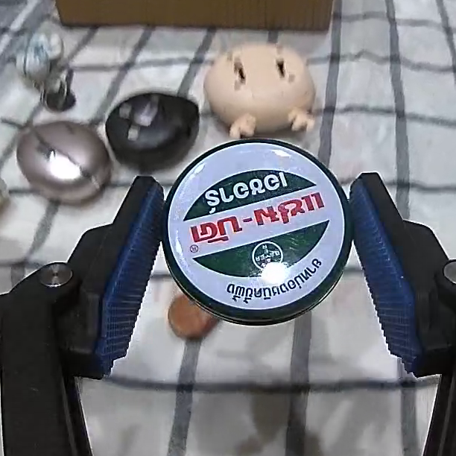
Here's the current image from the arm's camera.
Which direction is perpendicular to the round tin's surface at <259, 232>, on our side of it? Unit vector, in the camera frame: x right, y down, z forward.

(-0.07, -0.31, -0.95)

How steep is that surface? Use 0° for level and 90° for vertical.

12°

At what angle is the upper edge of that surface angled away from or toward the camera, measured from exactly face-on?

away from the camera by 17°

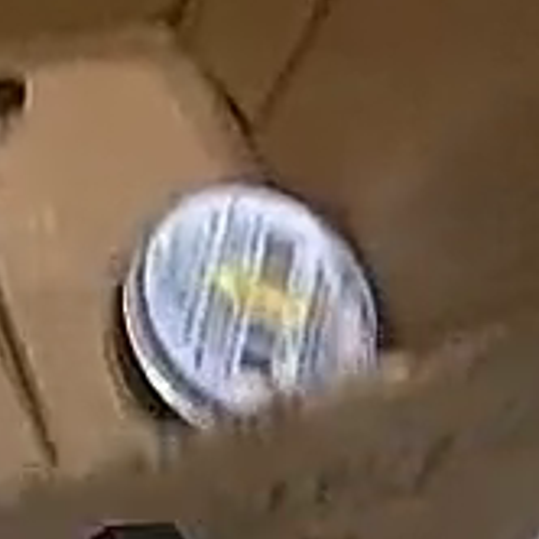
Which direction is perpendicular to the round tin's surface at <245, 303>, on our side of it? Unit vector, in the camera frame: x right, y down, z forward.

(0.38, -0.49, -0.79)

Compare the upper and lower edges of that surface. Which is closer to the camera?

the lower edge

